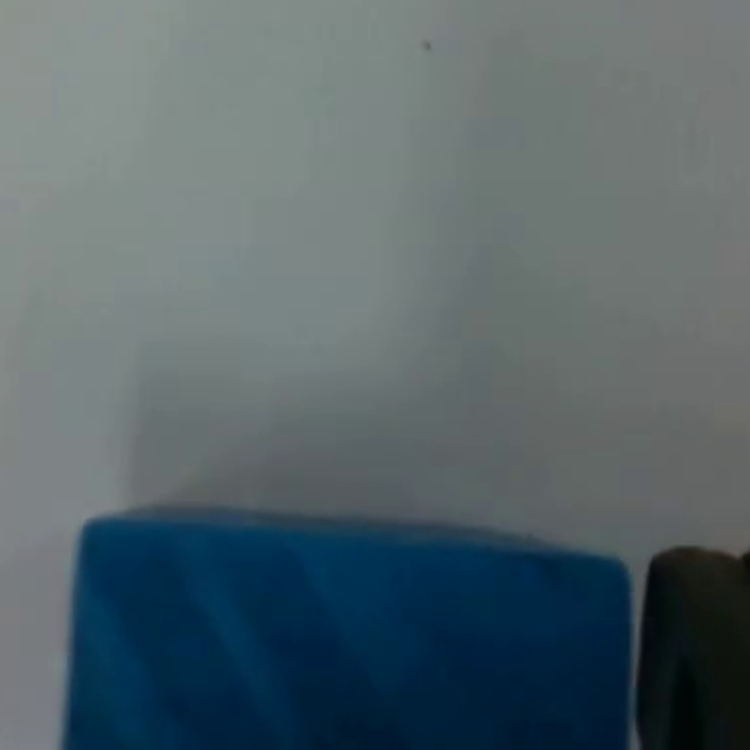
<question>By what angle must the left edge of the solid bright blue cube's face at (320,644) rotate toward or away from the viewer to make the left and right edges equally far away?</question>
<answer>turn it away from the viewer by 2°</answer>
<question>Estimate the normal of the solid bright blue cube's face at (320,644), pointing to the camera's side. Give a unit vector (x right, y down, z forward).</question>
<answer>[0.07, -0.13, -0.99]</answer>
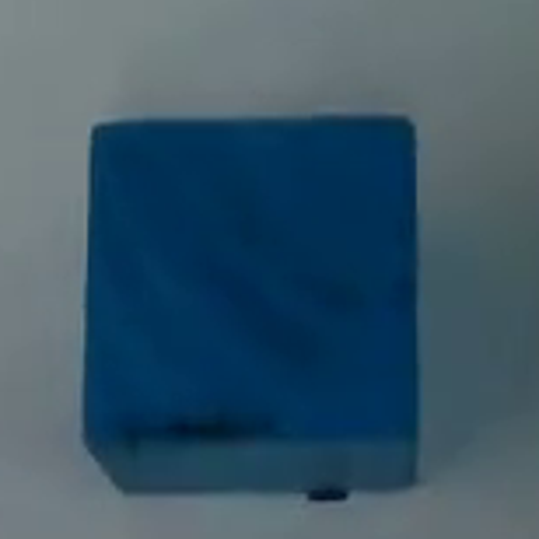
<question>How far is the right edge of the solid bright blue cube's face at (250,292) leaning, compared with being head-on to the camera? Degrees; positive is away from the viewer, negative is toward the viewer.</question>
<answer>-5</answer>
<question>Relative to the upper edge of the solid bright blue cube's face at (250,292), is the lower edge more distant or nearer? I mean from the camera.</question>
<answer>nearer</answer>
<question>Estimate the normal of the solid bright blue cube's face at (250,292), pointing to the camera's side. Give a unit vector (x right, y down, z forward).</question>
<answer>[-0.07, -0.27, -0.96]</answer>
